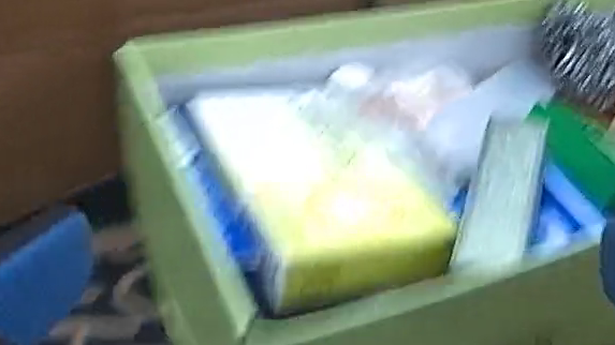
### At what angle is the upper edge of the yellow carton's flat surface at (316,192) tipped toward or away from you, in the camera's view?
Away from me by 57 degrees.

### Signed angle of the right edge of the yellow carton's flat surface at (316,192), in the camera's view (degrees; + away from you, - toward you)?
5

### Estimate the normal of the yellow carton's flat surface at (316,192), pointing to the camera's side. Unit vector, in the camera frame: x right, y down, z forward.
[0.04, -0.85, -0.53]

